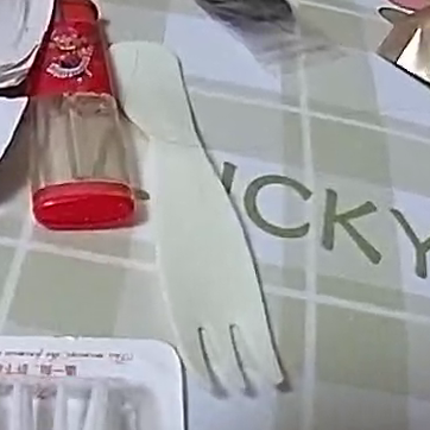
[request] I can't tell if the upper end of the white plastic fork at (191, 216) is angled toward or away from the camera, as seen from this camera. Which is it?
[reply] Away
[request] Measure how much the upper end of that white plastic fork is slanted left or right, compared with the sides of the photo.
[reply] Left by 16°
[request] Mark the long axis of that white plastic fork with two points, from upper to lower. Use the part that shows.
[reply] (134, 38) and (239, 398)
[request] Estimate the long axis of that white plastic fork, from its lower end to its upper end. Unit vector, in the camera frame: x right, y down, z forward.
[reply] [-0.24, -0.76, 0.60]
